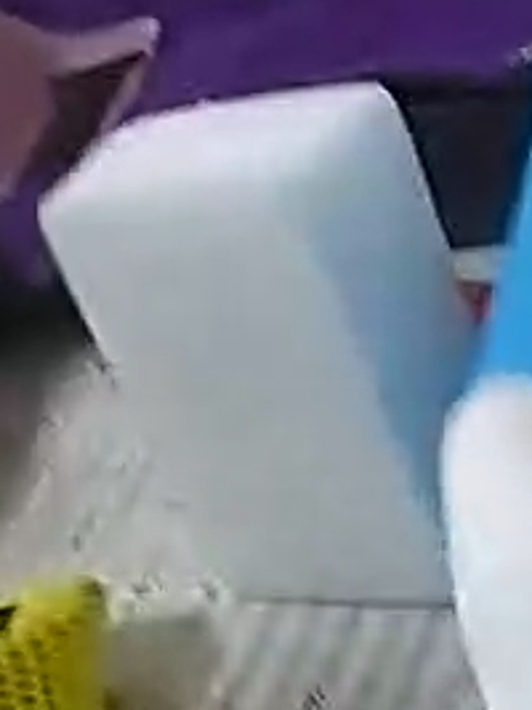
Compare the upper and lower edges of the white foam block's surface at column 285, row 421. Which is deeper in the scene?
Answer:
lower
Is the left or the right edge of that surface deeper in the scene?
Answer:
left
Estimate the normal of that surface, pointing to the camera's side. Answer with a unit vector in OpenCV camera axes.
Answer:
x=-0.43, y=0.59, z=-0.68
